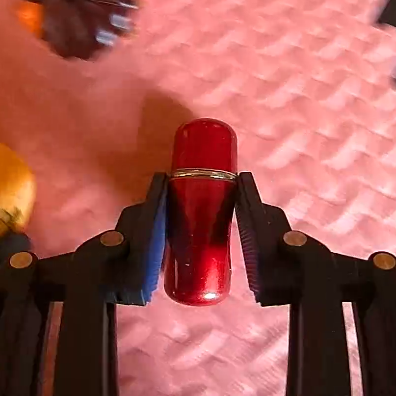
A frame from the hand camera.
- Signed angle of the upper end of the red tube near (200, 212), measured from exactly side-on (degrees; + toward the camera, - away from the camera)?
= -6
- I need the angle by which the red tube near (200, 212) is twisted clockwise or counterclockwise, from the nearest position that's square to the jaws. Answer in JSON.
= {"direction": "clockwise", "degrees": 5}
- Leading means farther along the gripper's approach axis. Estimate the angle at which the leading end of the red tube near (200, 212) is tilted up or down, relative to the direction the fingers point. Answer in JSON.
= {"direction": "up", "degrees": 49}
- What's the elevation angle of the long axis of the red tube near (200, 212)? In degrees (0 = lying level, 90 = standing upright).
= 0 degrees
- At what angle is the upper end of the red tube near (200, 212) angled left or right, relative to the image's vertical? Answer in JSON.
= {"direction": "right", "degrees": 4}
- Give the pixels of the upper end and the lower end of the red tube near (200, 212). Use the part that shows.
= (207, 118) and (193, 305)
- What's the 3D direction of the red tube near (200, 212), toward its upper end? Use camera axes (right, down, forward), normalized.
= (0.08, -0.99, 0.14)
